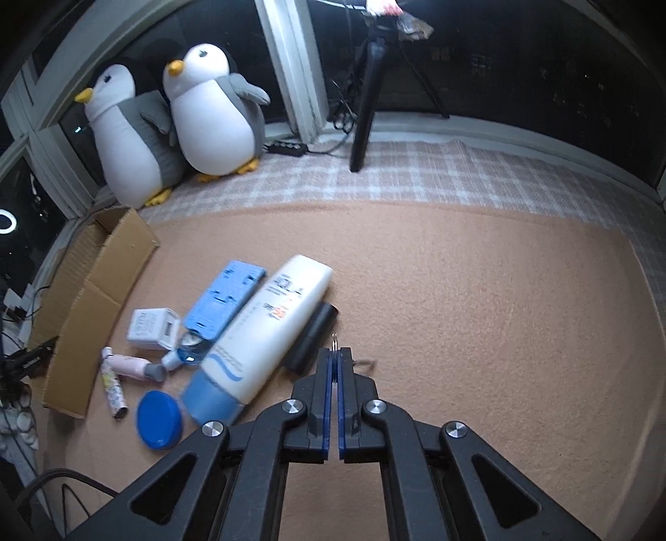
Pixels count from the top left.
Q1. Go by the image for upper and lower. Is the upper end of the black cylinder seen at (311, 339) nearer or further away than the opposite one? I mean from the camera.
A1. Further away

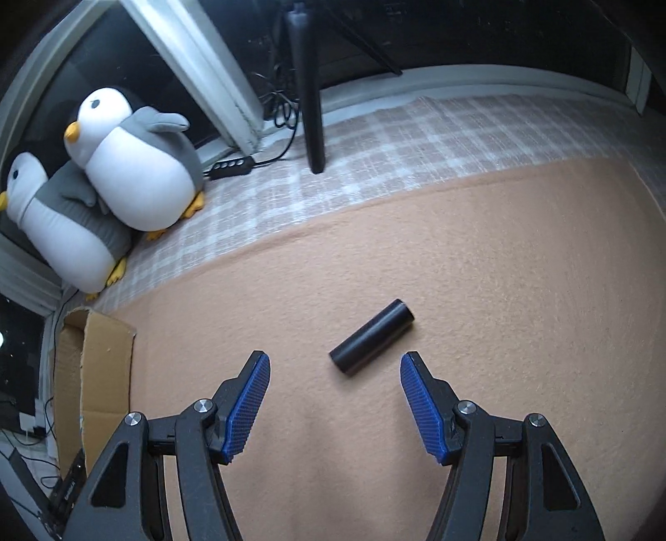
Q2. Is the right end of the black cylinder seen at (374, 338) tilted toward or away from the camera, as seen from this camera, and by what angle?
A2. 0 degrees

